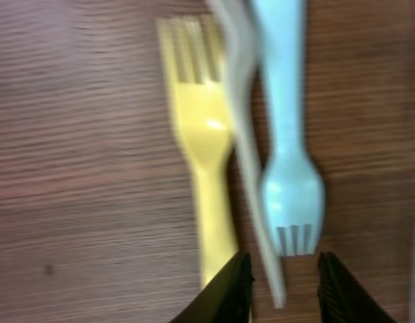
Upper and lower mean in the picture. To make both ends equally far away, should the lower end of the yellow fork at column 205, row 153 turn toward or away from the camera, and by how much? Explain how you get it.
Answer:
Ends: lower column 224, row 282; upper column 186, row 16
Axis, upper to lower (right, down, forward): x=0.14, y=0.96, z=0.23
Result: turn it toward the camera by 14 degrees
